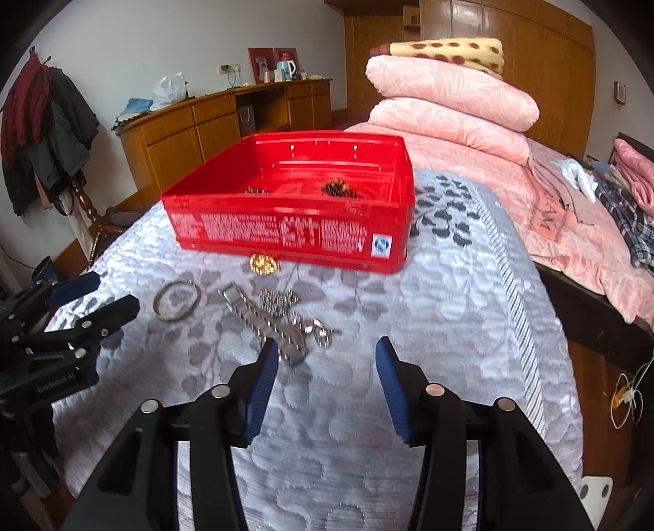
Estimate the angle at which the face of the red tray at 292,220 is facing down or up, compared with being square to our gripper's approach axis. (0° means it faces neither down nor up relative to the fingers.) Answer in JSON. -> {"direction": "down", "degrees": 30}
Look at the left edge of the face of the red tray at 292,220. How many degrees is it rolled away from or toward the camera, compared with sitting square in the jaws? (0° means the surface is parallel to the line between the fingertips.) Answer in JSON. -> {"direction": "away", "degrees": 13}
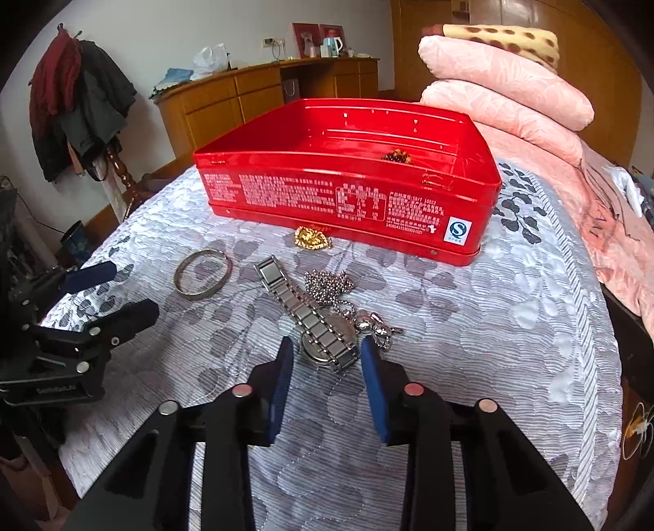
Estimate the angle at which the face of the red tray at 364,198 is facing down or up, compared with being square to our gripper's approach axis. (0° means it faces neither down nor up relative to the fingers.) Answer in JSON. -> {"direction": "down", "degrees": 36}
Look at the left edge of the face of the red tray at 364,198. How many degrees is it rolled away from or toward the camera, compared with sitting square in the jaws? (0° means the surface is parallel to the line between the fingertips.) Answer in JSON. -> {"direction": "away", "degrees": 22}
